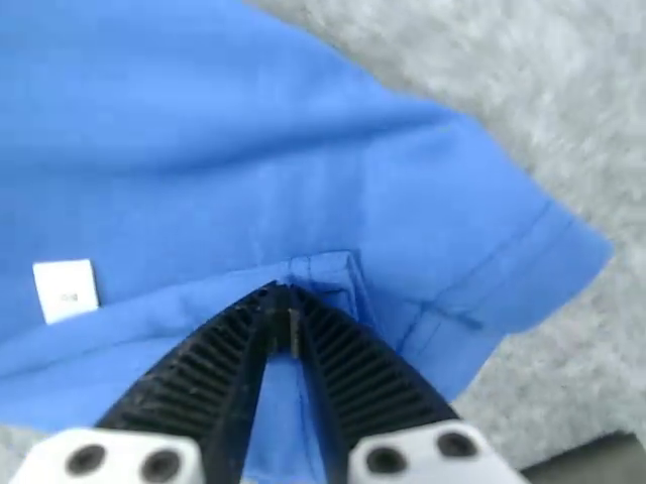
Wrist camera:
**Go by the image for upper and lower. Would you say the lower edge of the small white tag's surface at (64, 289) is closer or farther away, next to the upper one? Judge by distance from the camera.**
farther away

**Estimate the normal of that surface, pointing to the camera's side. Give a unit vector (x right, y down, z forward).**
(0.03, 0.35, -0.94)

